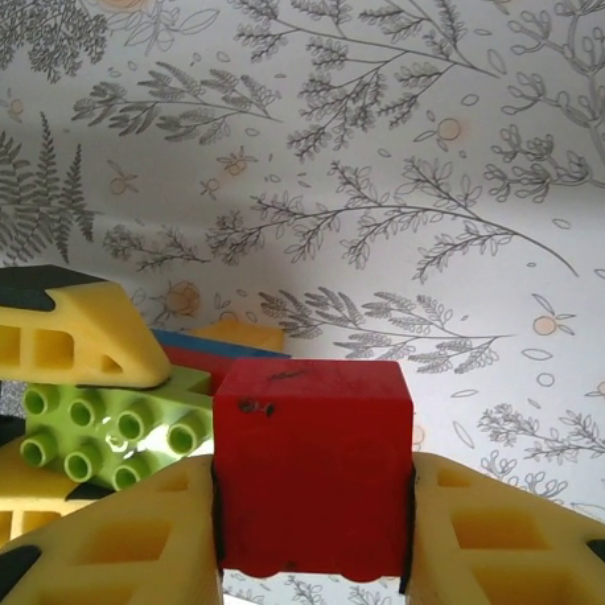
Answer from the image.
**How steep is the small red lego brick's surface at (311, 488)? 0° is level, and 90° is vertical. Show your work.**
Normal (right, down, forward): (-0.05, 0.18, -0.98)
Up: (-0.28, 0.14, -0.95)
Result: 13 deg.

